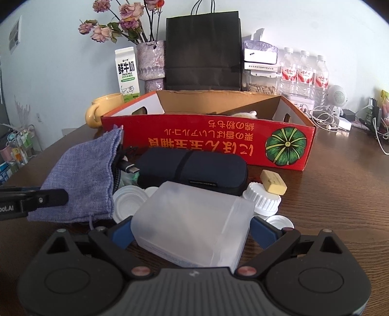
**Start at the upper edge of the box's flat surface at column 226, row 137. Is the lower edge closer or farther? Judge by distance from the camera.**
Farther

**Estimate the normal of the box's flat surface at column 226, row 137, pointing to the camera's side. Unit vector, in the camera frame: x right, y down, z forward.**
[-0.22, 0.53, -0.82]

